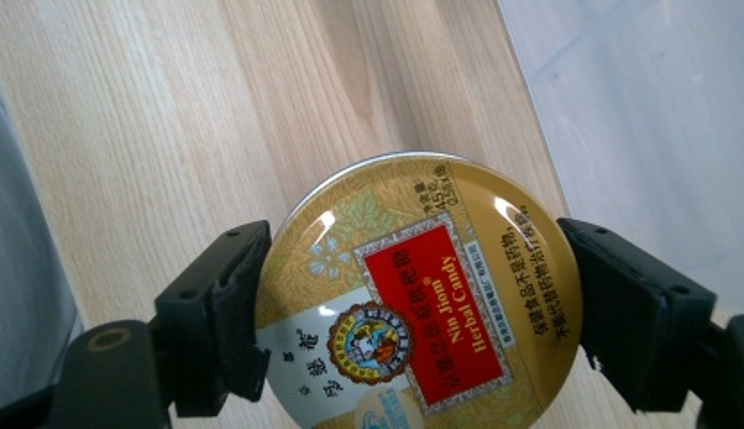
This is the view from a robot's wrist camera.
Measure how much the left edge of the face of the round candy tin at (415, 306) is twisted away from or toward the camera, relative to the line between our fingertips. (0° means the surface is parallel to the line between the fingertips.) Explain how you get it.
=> Normal (right, down, forward): (0.00, 0.11, -0.99)
Line between the fingertips: (1.00, 0.01, -0.01)
Result: toward by 1°
